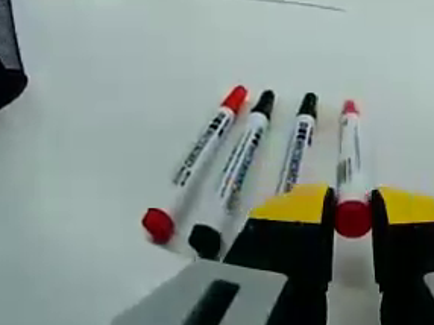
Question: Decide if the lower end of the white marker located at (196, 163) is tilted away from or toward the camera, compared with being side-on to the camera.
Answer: toward the camera

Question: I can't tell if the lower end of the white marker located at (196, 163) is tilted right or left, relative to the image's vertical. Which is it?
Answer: left

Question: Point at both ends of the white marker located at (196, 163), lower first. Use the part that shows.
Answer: (153, 240) and (243, 86)

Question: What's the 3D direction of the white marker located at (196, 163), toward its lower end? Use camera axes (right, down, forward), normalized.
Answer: [-0.36, 0.66, -0.66]

